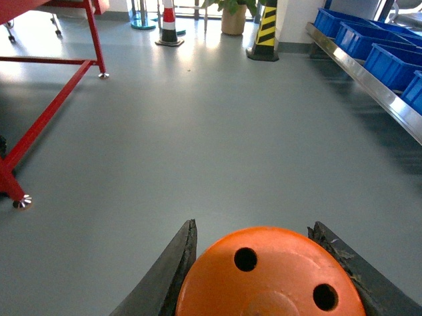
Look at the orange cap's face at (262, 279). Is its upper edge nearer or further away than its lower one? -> further away
